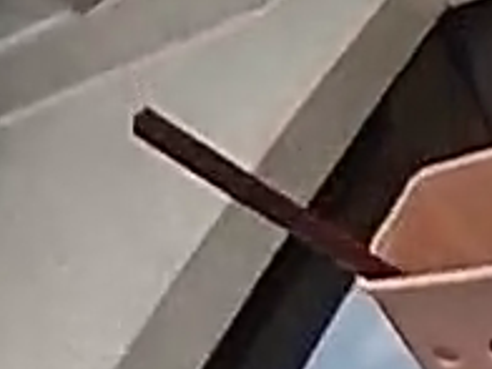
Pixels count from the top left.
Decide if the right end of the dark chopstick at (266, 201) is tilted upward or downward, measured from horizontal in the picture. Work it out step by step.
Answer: Ends: right (397, 283); left (136, 117)
Result: Downward.
